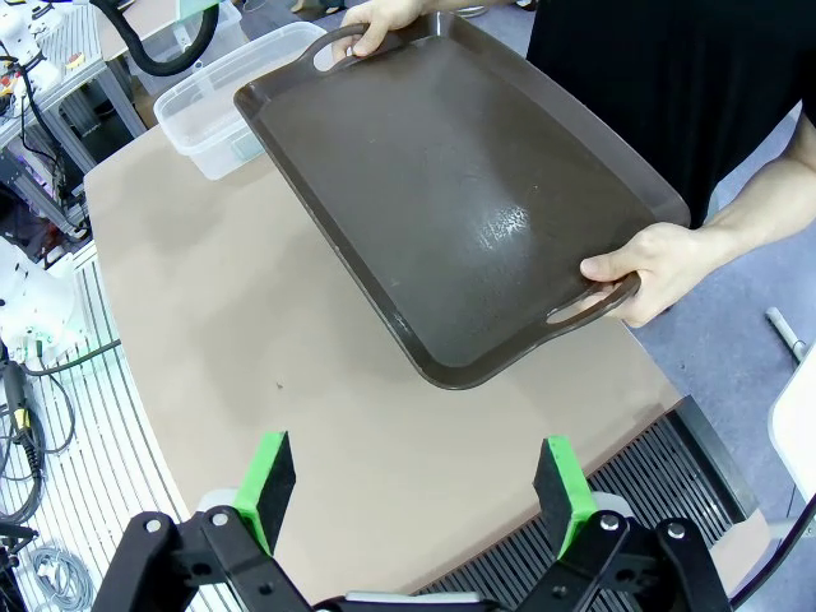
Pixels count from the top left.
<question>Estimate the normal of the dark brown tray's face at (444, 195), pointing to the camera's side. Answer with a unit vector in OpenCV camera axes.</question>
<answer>x=-0.04, y=-0.39, z=-0.92</answer>
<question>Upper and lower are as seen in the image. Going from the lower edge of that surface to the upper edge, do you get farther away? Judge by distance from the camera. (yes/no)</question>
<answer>Yes</answer>
